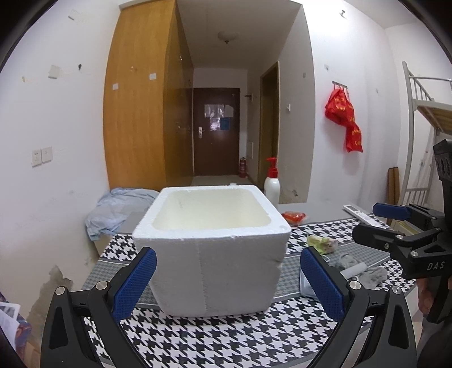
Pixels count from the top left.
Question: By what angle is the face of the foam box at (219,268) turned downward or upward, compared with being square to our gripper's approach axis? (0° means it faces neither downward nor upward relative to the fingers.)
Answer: Downward by 6°.

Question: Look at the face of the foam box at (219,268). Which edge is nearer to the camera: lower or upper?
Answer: The upper edge.

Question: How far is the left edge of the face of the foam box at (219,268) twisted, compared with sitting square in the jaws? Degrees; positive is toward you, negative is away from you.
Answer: 7

